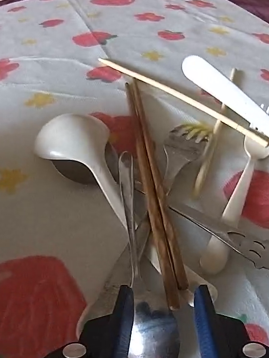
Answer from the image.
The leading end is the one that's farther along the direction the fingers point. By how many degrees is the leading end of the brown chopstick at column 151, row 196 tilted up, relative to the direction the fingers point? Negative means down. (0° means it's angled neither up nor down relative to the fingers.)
38
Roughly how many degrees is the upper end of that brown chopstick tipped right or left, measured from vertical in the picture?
11° left
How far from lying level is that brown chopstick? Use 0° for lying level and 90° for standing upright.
5°
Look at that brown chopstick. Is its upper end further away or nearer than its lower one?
further away
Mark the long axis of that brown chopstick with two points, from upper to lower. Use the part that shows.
column 128, row 82 and column 174, row 309
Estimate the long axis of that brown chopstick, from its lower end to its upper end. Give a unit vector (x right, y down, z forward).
(-0.11, -0.70, 0.71)
